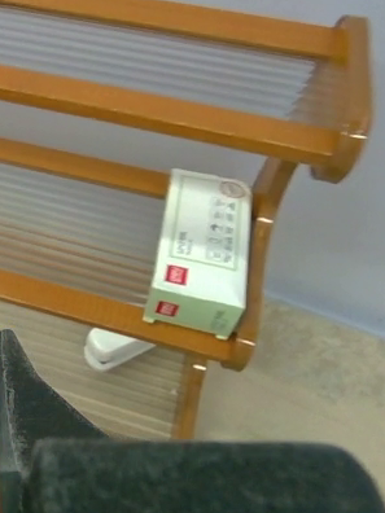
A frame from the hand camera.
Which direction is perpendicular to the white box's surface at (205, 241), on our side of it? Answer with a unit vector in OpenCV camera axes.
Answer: x=0.24, y=-0.62, z=-0.74
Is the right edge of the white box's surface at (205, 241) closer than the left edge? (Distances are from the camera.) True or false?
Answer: False.
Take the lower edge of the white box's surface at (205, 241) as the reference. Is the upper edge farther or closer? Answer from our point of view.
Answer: Farther.
